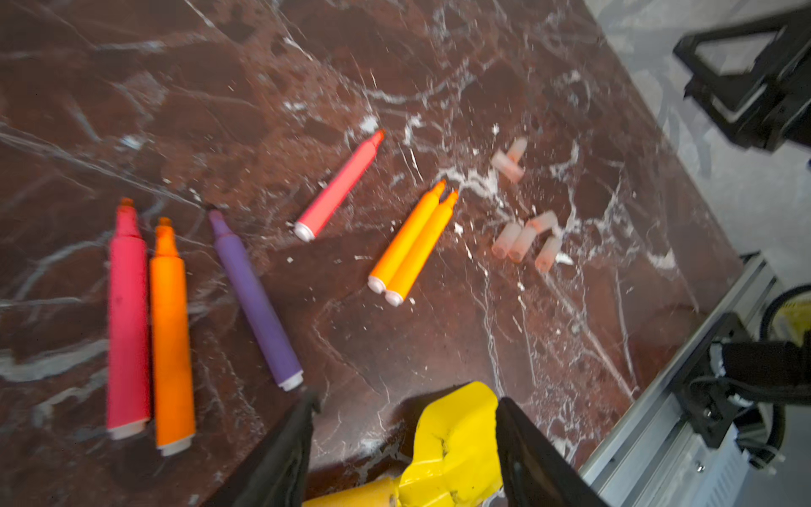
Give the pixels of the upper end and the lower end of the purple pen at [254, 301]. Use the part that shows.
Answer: [210, 210] and [295, 387]
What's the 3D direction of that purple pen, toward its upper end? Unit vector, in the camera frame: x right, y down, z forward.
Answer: (-0.50, -0.86, 0.09)
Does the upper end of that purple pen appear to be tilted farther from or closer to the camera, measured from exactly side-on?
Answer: farther from the camera
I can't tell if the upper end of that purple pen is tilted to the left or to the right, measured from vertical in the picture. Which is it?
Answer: to the left
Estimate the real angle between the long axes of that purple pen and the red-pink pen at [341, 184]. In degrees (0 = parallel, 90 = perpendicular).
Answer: 61 deg
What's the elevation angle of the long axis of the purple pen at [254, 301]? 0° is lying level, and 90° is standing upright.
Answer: 0 deg
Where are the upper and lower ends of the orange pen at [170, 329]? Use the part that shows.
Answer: [165, 217] and [176, 453]
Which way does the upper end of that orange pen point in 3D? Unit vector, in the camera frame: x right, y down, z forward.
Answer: (-0.26, -0.93, 0.25)
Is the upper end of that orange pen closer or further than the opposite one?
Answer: further
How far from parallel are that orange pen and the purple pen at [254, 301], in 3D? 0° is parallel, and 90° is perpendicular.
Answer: 17 deg
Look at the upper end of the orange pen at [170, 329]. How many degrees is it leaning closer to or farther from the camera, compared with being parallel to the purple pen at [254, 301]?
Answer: closer to the camera by 3 deg
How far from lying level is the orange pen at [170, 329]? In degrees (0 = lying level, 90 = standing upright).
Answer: 1 deg
